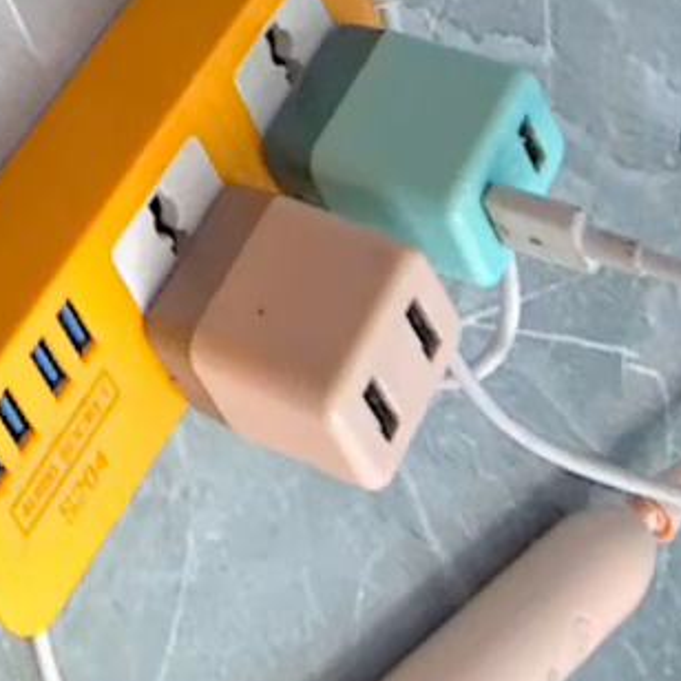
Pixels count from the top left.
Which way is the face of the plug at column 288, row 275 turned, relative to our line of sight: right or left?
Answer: Left.
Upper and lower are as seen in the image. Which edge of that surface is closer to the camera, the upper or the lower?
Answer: The lower edge.
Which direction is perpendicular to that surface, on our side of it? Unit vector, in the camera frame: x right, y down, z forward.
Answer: x=-0.32, y=-0.54, z=-0.78
